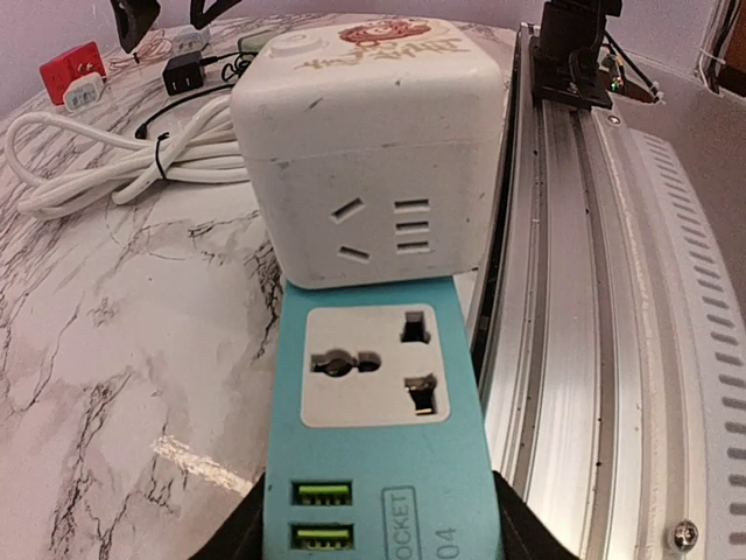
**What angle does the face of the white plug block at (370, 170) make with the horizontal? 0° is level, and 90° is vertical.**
87 degrees

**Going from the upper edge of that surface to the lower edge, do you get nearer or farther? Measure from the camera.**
farther

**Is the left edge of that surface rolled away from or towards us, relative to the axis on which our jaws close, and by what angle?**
3 degrees towards us

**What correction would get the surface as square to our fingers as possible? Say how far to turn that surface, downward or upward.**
turn it 23 degrees upward

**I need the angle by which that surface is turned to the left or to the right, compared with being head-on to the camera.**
2 degrees to the right

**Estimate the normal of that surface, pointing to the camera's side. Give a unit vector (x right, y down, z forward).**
(0.04, 0.72, -0.69)

